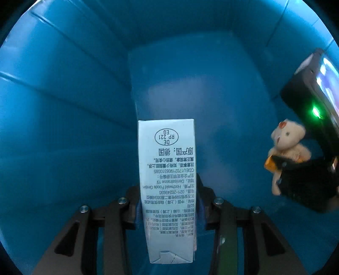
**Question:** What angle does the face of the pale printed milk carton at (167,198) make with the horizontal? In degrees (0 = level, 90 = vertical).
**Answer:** 10°.

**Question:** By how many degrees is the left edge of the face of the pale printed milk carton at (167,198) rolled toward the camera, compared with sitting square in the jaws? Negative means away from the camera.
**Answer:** -1

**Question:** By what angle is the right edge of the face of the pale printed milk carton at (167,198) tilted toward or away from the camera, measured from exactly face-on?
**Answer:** 1° toward.

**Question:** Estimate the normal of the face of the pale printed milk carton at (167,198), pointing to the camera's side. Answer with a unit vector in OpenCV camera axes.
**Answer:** x=0.00, y=-0.10, z=-0.99

